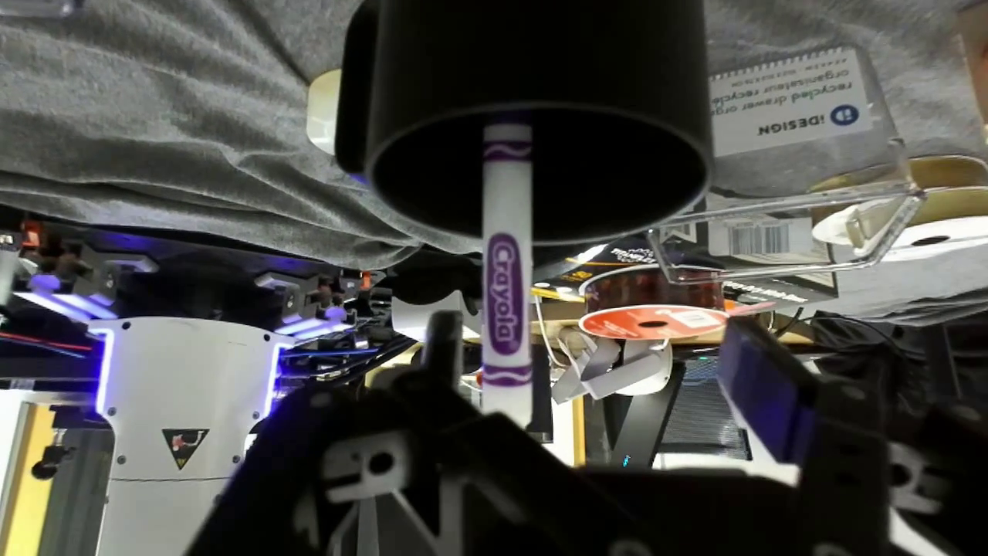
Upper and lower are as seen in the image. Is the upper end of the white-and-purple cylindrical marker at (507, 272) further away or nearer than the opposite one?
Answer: further away
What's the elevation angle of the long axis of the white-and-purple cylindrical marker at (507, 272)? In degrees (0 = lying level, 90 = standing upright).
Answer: 80°
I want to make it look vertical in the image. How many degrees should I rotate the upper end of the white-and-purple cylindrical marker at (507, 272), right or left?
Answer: 0°
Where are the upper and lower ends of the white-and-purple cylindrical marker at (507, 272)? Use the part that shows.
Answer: (506, 116) and (509, 426)
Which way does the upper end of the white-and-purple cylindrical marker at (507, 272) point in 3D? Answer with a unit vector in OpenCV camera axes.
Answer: x=-0.01, y=-0.99, z=0.14
